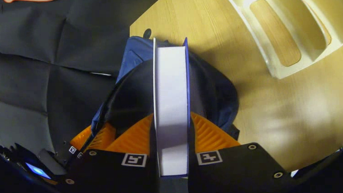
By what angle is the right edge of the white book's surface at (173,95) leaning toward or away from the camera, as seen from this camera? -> 3 degrees away
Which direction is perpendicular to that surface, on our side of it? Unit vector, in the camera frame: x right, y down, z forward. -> x=0.04, y=0.03, z=-1.00
